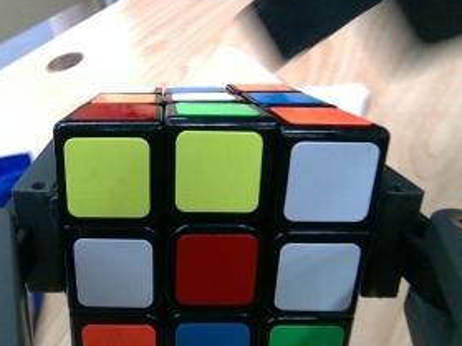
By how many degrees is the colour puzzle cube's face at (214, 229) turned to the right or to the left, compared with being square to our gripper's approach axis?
3° to the left
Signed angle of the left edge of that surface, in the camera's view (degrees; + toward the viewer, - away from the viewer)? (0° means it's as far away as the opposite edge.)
6
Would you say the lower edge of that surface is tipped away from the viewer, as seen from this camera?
yes
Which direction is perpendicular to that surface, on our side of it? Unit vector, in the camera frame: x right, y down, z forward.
(0.14, 0.33, -0.94)
